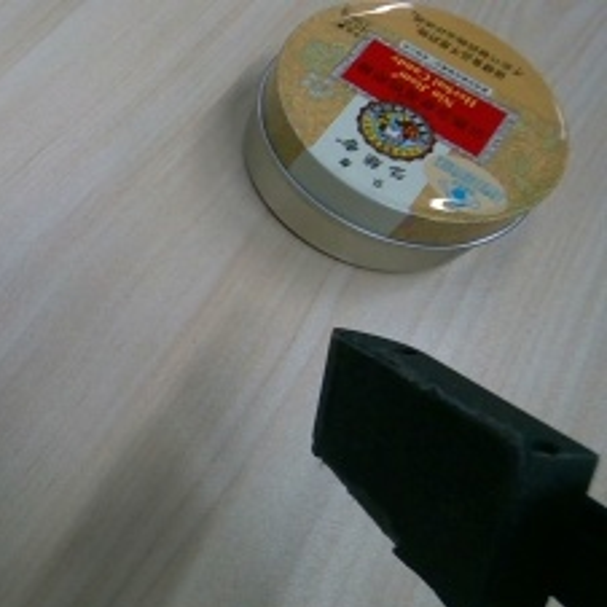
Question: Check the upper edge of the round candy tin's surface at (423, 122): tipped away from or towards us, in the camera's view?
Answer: away

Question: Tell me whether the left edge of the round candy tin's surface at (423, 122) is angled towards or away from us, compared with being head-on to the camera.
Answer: towards

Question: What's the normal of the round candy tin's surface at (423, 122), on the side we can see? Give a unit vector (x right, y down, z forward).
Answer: x=0.42, y=-0.43, z=-0.80

